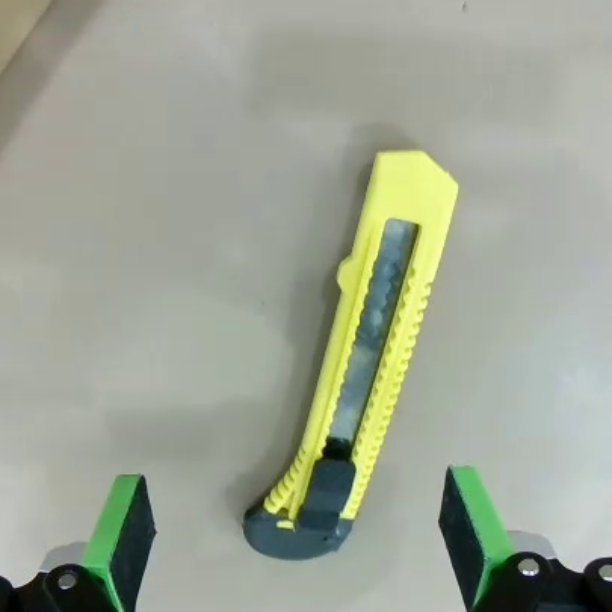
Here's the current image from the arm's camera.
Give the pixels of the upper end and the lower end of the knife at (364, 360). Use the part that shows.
(422, 151) and (298, 566)
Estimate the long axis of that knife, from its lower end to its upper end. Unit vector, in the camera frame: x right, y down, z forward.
x=0.21, y=-0.90, z=-0.39
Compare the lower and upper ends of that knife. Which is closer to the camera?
the upper end
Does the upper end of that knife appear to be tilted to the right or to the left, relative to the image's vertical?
to the right
